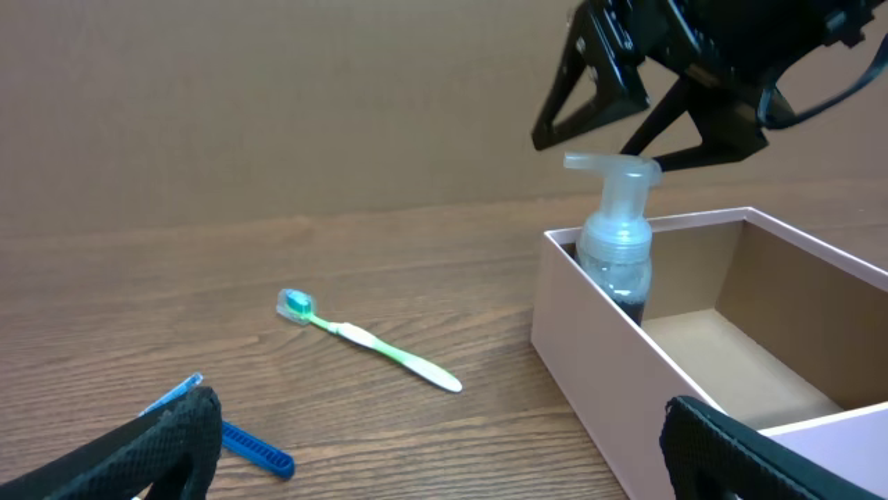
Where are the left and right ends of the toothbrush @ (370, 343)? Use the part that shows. (276, 299) and (462, 385)
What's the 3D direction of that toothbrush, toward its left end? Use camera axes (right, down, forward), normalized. [-0.85, -0.26, 0.46]
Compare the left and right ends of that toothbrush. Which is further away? Left
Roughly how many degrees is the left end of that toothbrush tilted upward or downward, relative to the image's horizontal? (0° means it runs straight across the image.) 25° up
